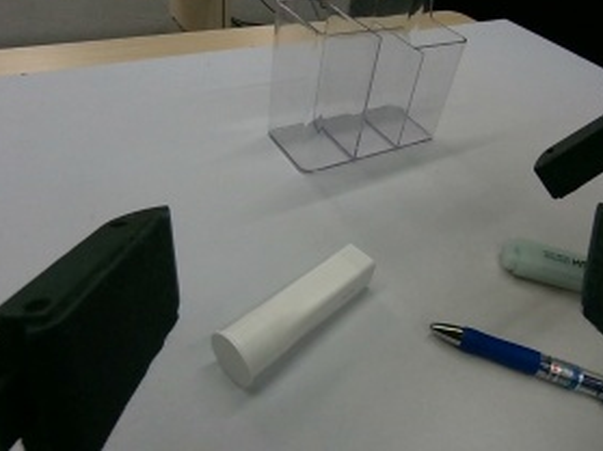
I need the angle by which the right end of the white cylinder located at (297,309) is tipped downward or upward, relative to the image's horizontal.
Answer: Up by 37 degrees
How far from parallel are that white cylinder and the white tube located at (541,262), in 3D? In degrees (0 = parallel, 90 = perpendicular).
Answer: 64 degrees
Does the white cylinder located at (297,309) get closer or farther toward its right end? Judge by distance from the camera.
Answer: Farther
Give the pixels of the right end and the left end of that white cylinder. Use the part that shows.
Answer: (368,257) and (221,366)
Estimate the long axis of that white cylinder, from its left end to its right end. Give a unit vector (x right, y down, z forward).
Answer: [0.70, -0.40, 0.60]
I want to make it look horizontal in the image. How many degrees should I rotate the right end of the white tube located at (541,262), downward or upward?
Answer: Turn it up by 16 degrees
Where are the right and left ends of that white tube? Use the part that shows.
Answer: (584,274) and (500,251)
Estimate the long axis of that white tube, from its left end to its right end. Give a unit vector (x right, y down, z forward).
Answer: [0.94, 0.27, -0.19]
